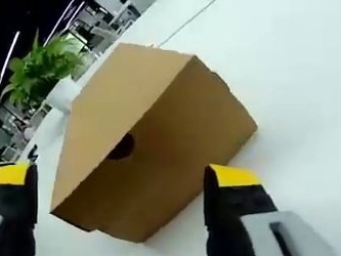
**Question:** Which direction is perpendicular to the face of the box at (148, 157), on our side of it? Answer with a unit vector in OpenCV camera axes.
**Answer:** x=0.38, y=0.40, z=-0.83

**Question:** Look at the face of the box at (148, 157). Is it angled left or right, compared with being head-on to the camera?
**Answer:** right

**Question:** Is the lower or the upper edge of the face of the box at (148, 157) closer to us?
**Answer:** upper

